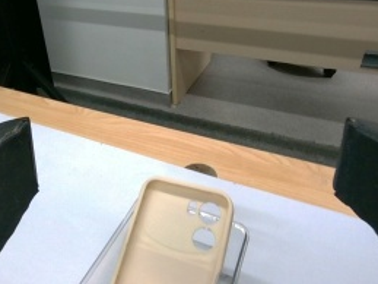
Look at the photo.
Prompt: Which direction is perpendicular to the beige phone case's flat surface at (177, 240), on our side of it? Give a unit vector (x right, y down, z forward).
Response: x=-0.07, y=-0.44, z=-0.89

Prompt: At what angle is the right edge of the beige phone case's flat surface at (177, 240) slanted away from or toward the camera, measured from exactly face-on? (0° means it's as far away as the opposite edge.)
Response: 6 deg toward

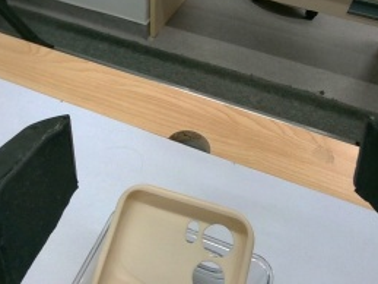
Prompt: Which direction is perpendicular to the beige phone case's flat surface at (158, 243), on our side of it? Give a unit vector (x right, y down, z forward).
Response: x=0.04, y=-0.23, z=-0.97

